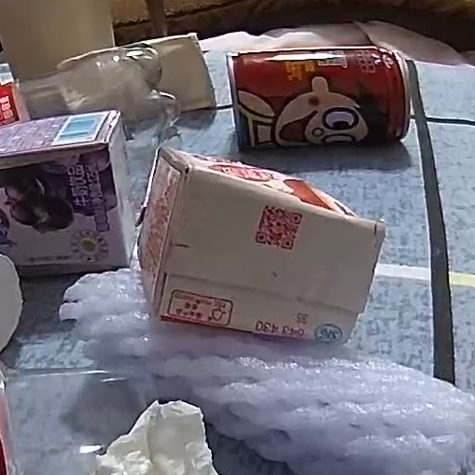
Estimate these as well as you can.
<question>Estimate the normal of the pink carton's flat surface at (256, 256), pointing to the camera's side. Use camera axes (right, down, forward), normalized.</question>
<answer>(0.13, 0.24, -0.96)</answer>
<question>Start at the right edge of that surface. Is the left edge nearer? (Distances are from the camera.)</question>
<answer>Yes</answer>
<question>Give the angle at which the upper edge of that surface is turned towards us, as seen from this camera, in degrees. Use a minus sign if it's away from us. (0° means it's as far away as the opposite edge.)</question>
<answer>16</answer>
